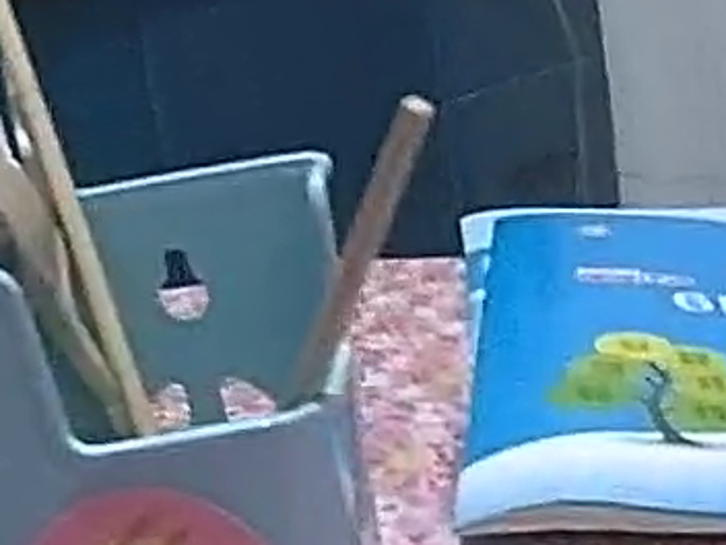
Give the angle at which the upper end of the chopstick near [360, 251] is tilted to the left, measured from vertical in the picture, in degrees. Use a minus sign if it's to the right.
-22
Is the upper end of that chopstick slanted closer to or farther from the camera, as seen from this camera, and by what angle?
closer by 34 deg
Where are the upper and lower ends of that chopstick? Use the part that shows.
[422, 98] and [298, 405]
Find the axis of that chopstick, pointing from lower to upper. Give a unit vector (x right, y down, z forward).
[0.31, -0.76, -0.57]
